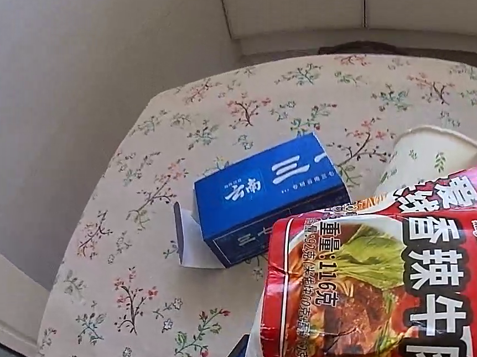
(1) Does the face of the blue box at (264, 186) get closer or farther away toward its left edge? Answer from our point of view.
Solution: farther away
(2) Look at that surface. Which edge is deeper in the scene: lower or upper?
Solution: upper
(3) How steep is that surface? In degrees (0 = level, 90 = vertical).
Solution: 4°
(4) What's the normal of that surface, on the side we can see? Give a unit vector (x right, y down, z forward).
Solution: [-0.37, -0.63, -0.68]
